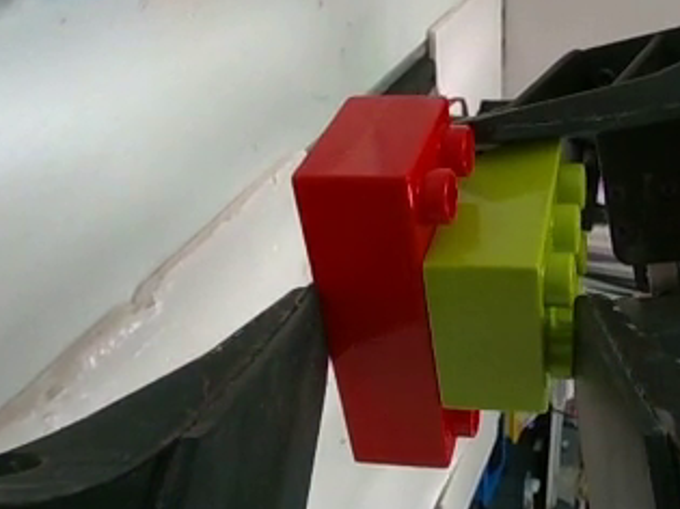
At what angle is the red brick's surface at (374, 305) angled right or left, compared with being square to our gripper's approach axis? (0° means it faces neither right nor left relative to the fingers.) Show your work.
Normal (right, down, forward): [-0.28, 0.56, -0.78]
Fingers: [0.11, -0.81, 0.58]
Result: 8° left.
